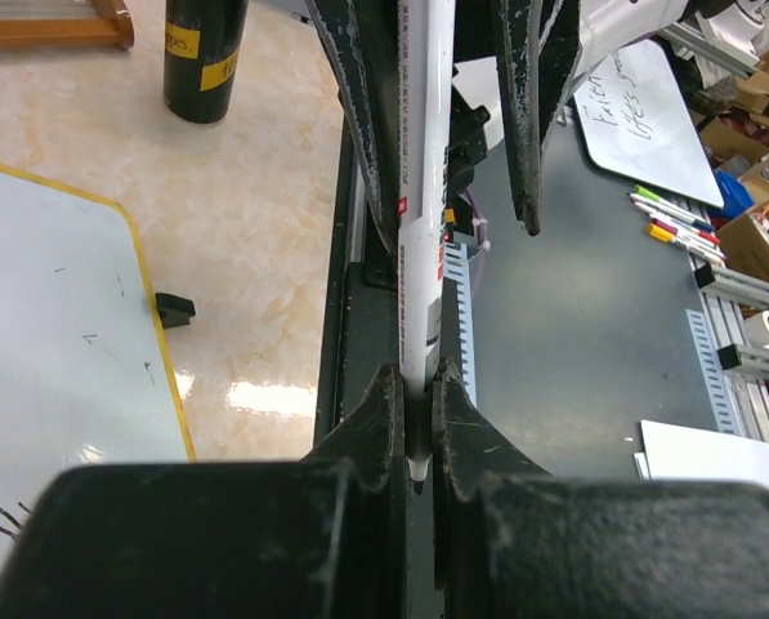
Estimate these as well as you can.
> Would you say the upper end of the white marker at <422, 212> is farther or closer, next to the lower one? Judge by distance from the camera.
closer
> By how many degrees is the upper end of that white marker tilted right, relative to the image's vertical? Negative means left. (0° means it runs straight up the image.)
1
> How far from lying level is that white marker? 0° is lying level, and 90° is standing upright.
46°
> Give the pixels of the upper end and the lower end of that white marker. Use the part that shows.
<425, 0> and <419, 399>
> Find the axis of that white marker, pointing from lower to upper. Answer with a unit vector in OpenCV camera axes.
x=-0.01, y=-0.92, z=-0.40
